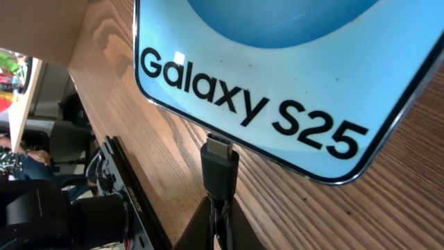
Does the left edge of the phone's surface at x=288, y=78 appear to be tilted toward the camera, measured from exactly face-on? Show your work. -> Normal (right, down, forward): x=-0.48, y=0.31, z=-0.82
Result: Nope
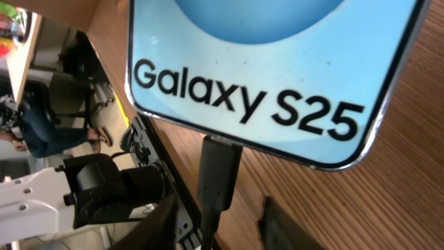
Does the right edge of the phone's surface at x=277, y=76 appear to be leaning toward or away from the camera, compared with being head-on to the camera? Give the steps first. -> Normal (right, down, forward): x=-0.37, y=0.18, z=-0.91
Result: Toward the camera
